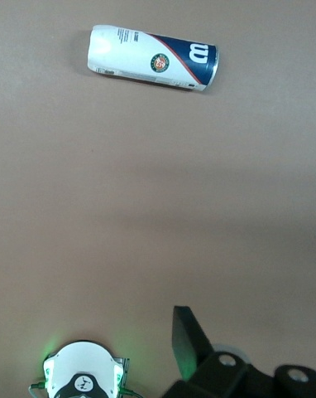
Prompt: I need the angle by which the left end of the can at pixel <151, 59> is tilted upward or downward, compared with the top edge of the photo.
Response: upward by 11 deg

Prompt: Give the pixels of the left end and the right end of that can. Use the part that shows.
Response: <88, 46> and <216, 72>

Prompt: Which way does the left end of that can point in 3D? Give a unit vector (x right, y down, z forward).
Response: x=-0.96, y=-0.17, z=-0.23

